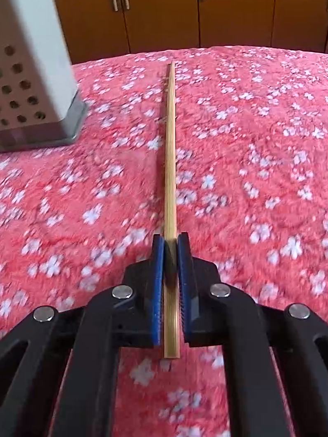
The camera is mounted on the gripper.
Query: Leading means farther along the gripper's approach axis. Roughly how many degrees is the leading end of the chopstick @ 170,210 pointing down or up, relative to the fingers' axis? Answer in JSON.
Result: {"direction": "up", "degrees": 35}
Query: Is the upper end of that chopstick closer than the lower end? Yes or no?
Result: no
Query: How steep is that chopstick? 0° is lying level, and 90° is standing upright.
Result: 0 degrees
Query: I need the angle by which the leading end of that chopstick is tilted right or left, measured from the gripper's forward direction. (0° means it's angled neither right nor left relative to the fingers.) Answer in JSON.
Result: {"direction": "none", "degrees": 0}
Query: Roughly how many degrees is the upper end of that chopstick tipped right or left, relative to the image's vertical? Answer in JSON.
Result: {"direction": "none", "degrees": 0}
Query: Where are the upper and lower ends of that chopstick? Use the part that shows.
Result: 170,62 and 171,358
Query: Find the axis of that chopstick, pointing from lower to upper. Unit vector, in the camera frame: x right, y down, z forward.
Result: x=0.01, y=-0.86, z=0.51
